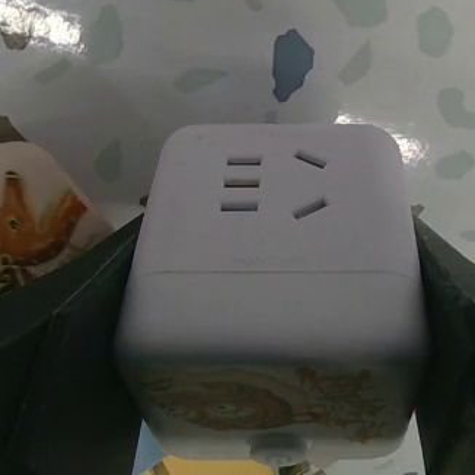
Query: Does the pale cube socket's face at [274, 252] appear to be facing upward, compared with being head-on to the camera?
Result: yes
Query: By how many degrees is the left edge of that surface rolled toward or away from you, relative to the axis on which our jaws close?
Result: away from me by 1 degree
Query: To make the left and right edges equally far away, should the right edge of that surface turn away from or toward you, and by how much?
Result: turn it away from me by 4 degrees
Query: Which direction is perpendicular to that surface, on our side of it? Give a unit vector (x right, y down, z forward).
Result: (-0.11, -0.55, -0.83)
